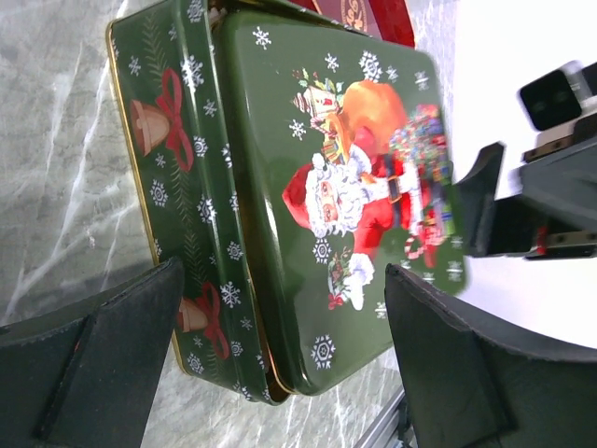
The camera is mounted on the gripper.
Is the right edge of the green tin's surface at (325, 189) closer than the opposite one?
No

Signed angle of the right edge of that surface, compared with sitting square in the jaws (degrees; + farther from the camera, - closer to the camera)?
44

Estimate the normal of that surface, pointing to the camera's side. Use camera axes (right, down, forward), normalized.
[0.69, -0.06, -0.72]

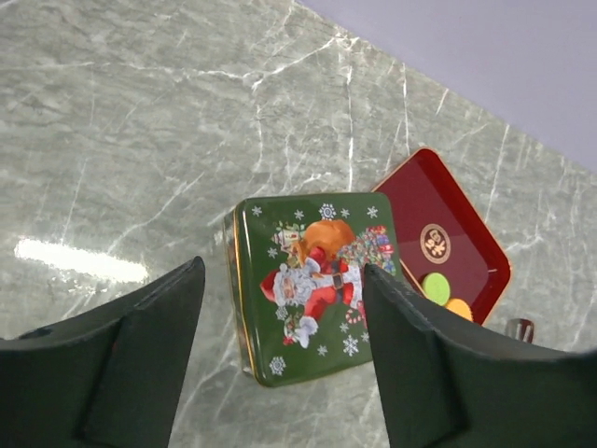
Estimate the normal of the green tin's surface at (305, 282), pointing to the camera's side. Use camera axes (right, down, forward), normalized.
[0.40, -0.19, -0.90]

